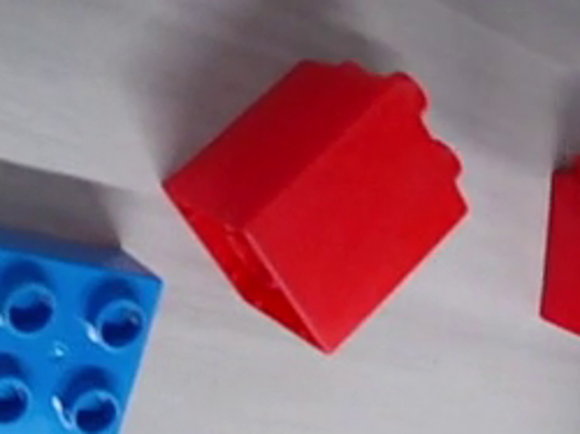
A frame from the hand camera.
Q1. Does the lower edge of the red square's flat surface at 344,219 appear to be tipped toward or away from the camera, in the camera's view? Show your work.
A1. Normal (right, down, forward): [0.53, 0.22, -0.82]
Result: away

